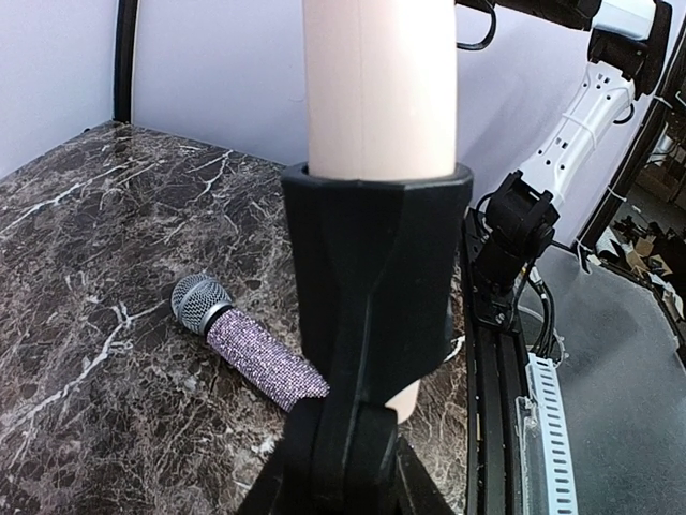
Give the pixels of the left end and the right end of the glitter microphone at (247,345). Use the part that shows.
(179,281) and (318,405)
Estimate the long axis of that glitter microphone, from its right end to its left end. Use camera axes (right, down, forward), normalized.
(-0.79, -0.55, 0.27)
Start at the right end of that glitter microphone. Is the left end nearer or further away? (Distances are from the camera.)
Further away
